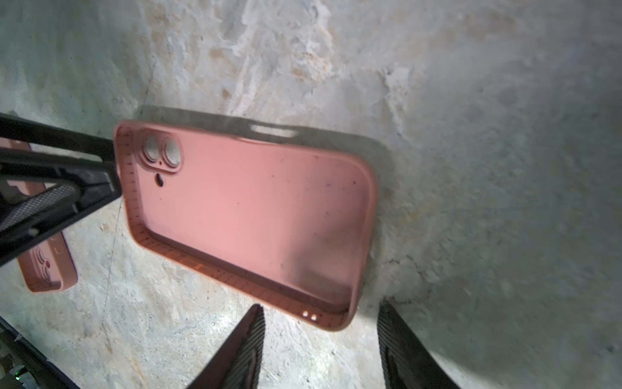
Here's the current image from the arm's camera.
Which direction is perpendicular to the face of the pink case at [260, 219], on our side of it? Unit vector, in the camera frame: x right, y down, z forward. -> [-0.39, 0.22, -0.89]
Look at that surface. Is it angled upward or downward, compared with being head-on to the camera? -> Down.
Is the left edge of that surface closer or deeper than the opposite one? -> Deeper.
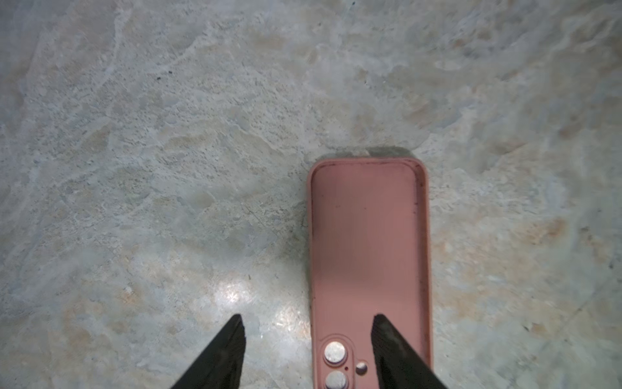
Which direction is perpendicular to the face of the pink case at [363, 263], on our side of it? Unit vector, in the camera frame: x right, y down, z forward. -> [0.01, -0.01, -1.00]
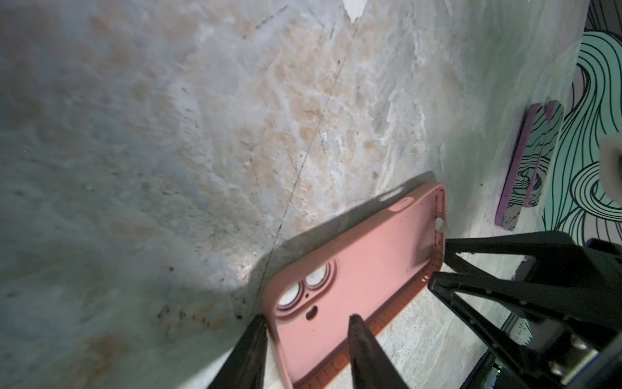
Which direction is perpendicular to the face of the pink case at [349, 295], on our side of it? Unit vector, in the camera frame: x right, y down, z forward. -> [0.58, 0.18, -0.79]
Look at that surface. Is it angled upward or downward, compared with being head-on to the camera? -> Down.
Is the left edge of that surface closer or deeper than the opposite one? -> Closer.
